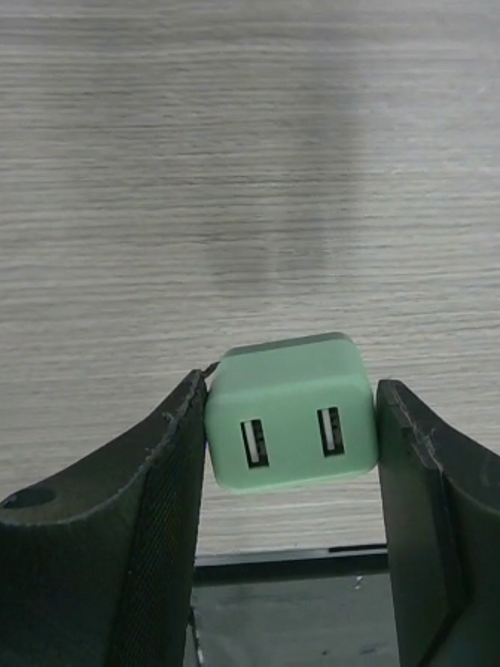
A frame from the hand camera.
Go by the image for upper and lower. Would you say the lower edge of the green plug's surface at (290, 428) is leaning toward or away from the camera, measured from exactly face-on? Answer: Away.
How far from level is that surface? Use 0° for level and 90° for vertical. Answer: 18 degrees.
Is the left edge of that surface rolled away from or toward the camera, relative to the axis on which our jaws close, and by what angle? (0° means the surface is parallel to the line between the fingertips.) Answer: 1 degree toward.
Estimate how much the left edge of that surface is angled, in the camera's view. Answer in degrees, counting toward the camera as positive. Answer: 0
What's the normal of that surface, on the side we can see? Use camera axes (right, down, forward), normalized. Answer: x=-0.07, y=0.20, z=-0.98
